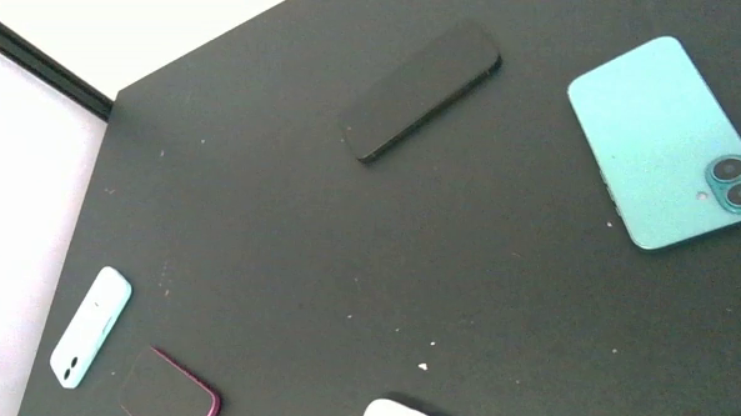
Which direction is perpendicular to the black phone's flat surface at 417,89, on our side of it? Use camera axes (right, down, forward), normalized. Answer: [-0.49, -0.46, -0.74]
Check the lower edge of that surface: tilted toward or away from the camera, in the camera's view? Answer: toward the camera
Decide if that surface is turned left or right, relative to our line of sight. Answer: left
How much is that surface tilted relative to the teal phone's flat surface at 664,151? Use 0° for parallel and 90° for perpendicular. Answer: 0°
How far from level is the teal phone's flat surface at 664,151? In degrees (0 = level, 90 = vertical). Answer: 0°
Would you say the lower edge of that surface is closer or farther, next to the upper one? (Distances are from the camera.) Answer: closer
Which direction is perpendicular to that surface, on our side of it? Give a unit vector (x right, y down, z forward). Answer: [-0.49, -0.46, -0.74]
